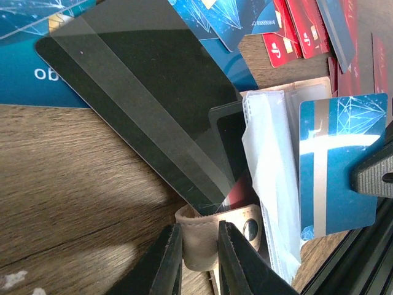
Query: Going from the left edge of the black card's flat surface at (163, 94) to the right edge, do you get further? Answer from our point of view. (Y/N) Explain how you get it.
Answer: Normal (right, down, forward): x=0.55, y=-0.07, z=-0.83
Result: Y
